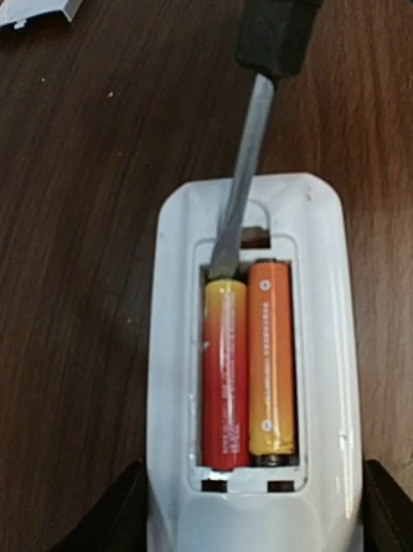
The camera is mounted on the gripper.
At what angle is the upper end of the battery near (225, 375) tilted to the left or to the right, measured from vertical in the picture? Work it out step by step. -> Ends: upper (226, 280); lower (225, 470)
Result: 0°
